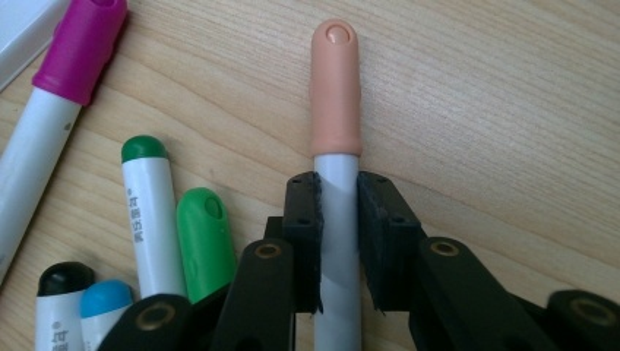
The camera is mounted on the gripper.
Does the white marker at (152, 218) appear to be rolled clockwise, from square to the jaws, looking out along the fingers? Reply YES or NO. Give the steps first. Ends: upper (141, 136); lower (164, 302)
Axis, lower to upper (right, down, forward): [-0.20, -0.97, 0.13]
Fingers: [-0.01, -0.31, 0.95]
Result: NO
